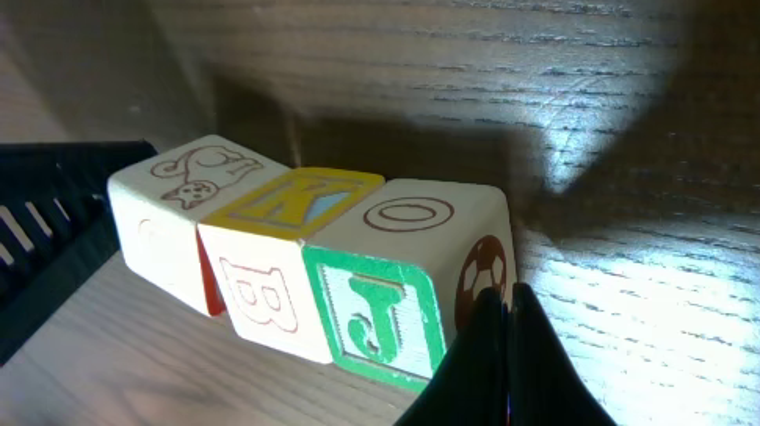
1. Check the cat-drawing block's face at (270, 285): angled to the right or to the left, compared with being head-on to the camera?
to the left
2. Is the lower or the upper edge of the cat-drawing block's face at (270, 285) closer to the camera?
the upper edge
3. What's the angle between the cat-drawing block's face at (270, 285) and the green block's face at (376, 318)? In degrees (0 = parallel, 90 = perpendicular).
1°
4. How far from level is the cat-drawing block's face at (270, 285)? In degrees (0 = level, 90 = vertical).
2°
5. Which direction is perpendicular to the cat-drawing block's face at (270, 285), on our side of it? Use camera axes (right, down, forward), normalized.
[-0.58, 0.44, -0.68]
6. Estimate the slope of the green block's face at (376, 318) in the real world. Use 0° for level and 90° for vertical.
3°
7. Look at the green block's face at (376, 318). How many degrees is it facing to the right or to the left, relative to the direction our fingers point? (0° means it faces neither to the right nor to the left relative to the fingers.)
22° to the left
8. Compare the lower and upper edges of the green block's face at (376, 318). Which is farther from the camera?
the lower edge
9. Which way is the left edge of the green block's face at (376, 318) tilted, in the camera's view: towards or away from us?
away from us
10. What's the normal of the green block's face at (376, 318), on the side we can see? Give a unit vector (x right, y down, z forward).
[-0.56, 0.44, -0.70]
